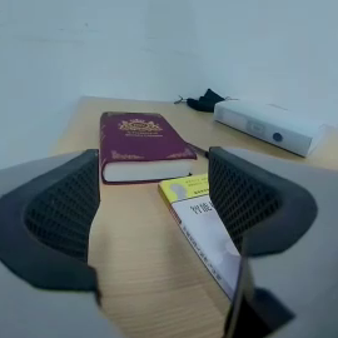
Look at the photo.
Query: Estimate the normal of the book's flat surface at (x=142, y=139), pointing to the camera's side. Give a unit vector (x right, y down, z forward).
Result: x=0.15, y=-0.82, z=-0.56
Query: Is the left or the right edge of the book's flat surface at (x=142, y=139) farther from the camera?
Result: the right edge
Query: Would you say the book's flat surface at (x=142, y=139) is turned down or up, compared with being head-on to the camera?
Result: up
